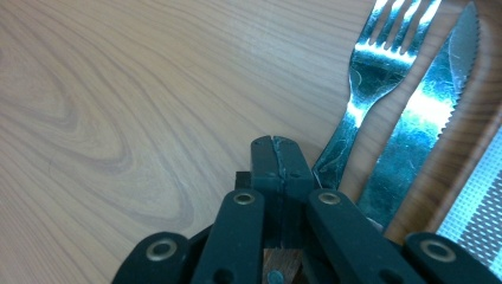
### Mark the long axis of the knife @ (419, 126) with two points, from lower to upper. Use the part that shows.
(371, 221) and (482, 7)

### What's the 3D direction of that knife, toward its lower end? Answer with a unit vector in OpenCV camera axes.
x=-0.47, y=0.88, z=-0.03

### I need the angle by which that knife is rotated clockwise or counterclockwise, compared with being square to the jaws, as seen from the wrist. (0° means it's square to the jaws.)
clockwise by 30 degrees

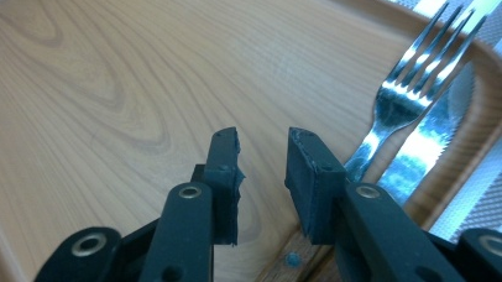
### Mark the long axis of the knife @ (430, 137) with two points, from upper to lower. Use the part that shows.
(479, 66) and (388, 198)

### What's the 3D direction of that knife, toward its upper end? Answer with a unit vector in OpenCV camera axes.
x=0.61, y=-0.79, z=0.11

